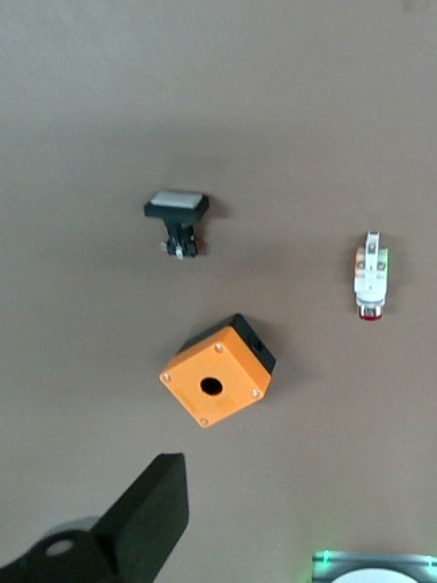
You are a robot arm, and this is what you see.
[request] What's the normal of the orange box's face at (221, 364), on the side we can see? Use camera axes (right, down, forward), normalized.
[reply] (-0.31, 0.43, -0.85)
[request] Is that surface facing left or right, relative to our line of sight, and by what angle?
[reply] 20° left
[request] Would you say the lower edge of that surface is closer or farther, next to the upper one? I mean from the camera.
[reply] farther
